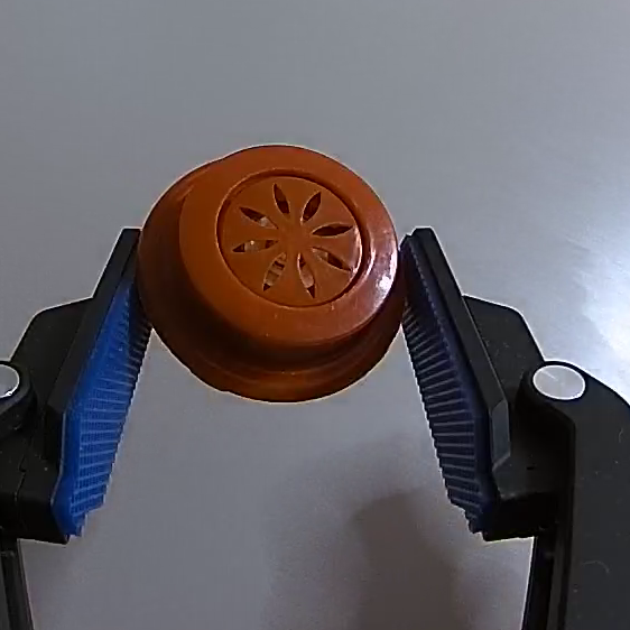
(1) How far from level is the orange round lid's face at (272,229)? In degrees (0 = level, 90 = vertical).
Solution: 5°
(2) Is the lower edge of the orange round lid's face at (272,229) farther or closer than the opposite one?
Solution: closer
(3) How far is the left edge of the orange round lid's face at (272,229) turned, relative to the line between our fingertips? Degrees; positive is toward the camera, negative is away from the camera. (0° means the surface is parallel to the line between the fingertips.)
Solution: 11
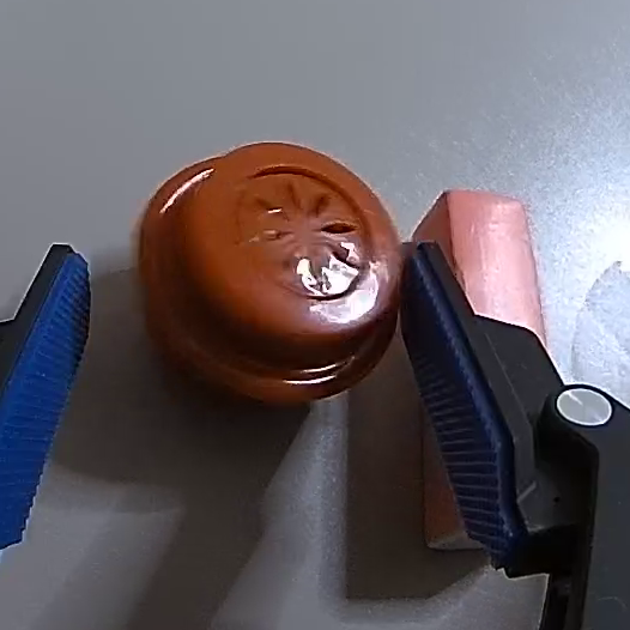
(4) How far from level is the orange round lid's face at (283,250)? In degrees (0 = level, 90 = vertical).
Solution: 12°
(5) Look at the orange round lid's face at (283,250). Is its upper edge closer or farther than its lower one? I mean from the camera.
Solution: farther
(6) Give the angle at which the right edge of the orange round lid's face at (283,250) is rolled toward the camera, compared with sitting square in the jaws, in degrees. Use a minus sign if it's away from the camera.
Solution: -20
